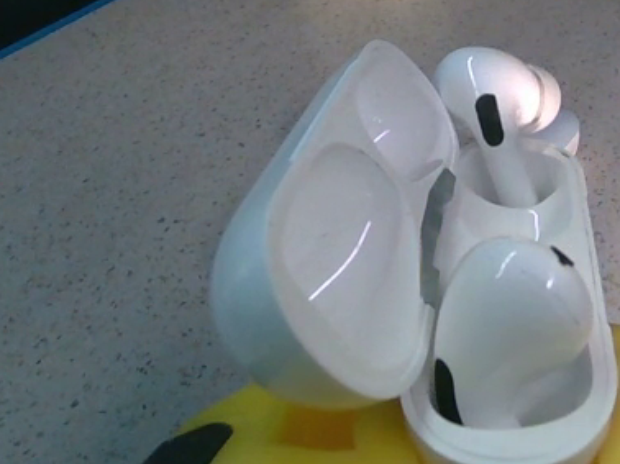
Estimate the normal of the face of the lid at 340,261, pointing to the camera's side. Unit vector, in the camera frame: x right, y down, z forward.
(0.69, -0.47, -0.55)
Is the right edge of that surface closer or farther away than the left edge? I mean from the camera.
farther away
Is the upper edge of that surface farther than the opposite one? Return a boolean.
true
